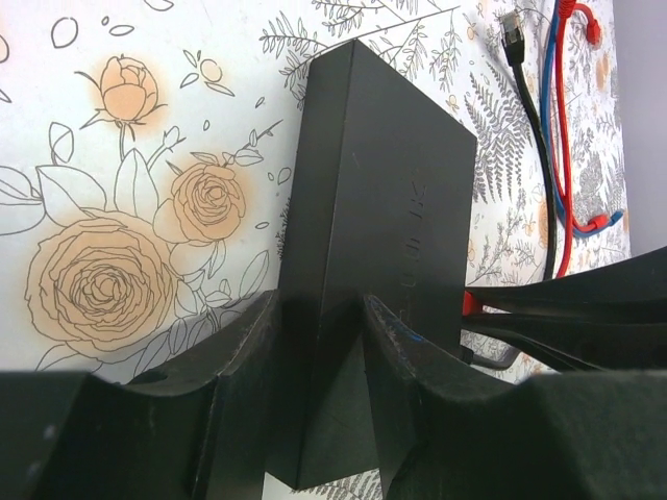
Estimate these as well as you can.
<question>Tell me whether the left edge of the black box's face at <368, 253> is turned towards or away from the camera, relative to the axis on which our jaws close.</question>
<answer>towards</answer>
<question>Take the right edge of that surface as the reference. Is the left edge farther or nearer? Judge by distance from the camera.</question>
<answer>nearer</answer>
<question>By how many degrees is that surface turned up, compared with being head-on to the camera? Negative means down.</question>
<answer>-1</answer>
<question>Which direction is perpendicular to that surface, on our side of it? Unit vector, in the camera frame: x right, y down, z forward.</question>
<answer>(0.69, 0.01, -0.72)</answer>
